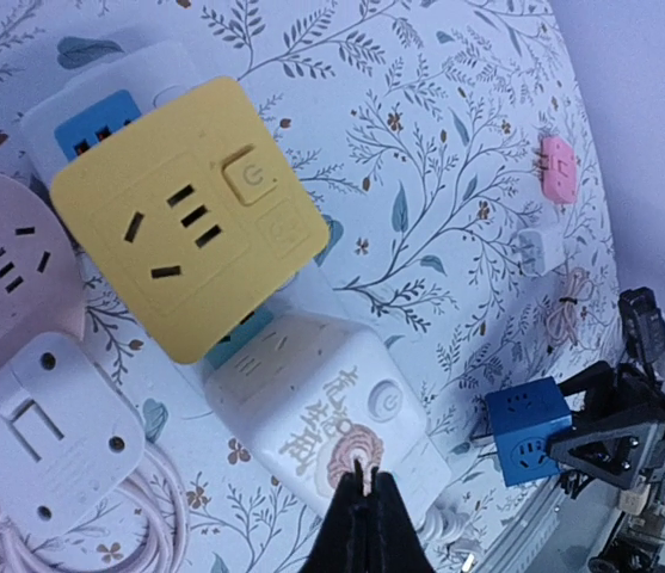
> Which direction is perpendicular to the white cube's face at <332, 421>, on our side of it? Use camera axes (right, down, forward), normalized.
[0.52, 0.04, -0.85]
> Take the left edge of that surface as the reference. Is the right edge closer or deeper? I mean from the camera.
deeper
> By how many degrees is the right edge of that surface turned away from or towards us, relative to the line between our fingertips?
away from us by 36°
